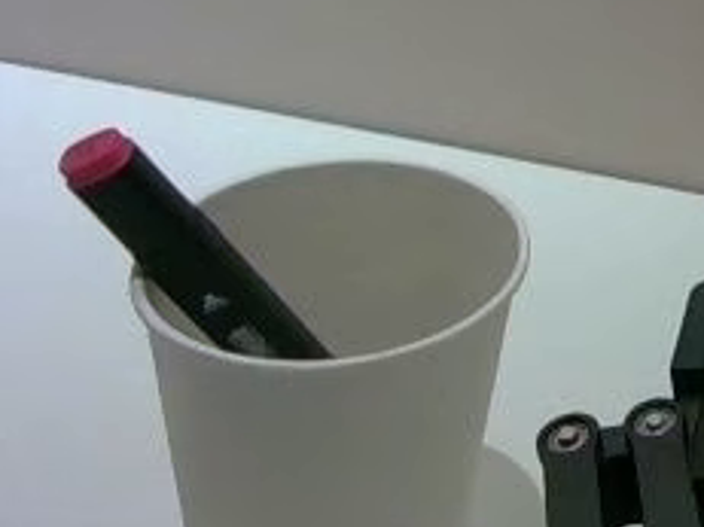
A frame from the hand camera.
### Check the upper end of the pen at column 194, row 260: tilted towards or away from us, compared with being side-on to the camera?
towards us

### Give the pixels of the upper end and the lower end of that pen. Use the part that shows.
column 78, row 140 and column 304, row 374

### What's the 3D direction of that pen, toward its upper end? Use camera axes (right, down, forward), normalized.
x=-0.56, y=-0.68, z=-0.48

